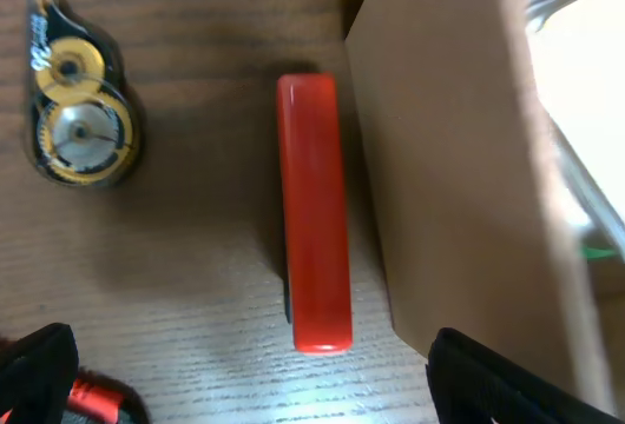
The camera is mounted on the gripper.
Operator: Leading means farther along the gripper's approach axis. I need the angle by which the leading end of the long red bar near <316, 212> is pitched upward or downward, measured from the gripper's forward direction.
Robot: 55 degrees upward
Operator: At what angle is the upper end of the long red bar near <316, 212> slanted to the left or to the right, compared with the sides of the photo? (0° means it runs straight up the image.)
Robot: 4 degrees to the left
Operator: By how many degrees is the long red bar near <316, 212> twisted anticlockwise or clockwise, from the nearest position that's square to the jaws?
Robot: 4 degrees anticlockwise
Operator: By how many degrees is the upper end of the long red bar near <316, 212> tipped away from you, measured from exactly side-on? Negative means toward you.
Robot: 9
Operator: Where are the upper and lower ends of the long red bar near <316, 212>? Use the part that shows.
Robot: <305, 72> and <326, 352>
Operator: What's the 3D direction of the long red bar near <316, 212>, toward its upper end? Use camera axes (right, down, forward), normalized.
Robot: [-0.07, -0.99, 0.15]
